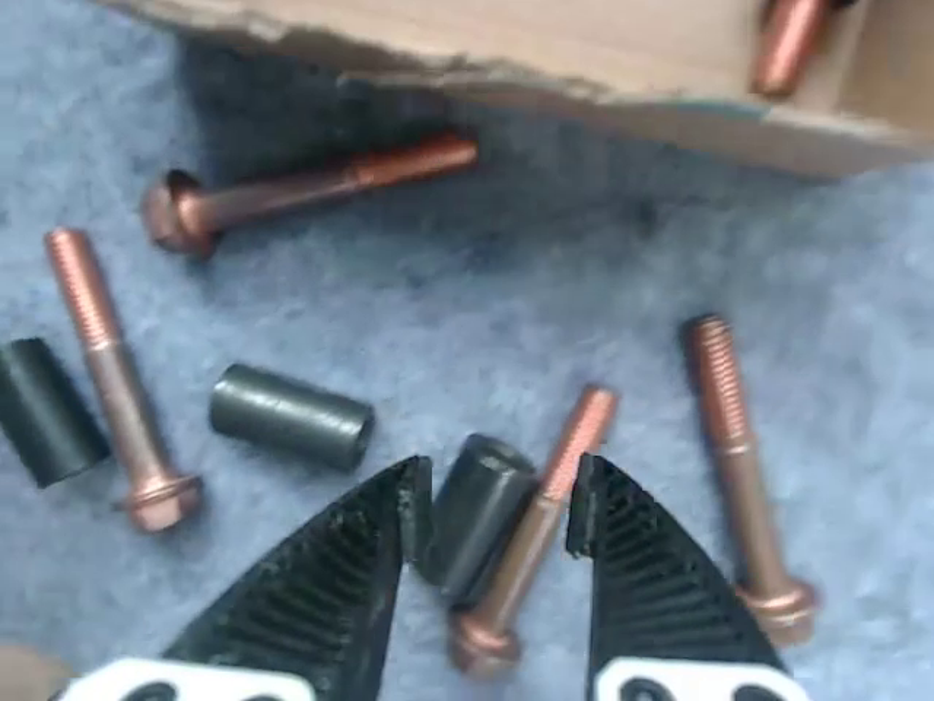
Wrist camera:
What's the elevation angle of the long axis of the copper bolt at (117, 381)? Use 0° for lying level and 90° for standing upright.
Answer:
5 degrees
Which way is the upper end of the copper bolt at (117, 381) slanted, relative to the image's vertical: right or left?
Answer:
left
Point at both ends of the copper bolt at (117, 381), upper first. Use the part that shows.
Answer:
(60, 227) and (171, 526)
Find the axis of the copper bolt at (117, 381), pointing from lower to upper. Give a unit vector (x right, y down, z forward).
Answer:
[-0.34, -0.94, -0.02]
